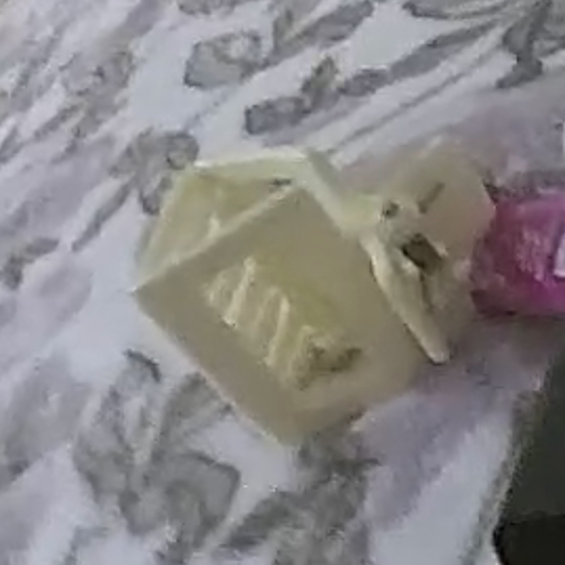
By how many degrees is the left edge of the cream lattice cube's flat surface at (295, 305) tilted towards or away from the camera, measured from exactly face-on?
1 deg towards the camera
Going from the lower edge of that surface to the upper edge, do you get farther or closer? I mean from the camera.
Closer
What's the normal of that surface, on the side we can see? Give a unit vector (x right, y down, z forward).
x=0.00, y=0.62, z=-0.79
